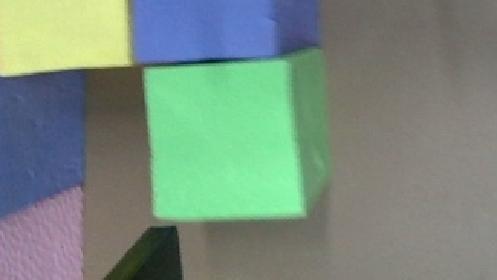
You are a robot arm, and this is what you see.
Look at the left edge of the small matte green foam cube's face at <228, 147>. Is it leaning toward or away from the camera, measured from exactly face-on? Away
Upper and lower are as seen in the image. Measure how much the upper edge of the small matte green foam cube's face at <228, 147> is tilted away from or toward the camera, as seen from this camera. 14 degrees toward
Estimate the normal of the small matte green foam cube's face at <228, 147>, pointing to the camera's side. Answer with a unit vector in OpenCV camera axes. [-0.34, 0.22, -0.91]
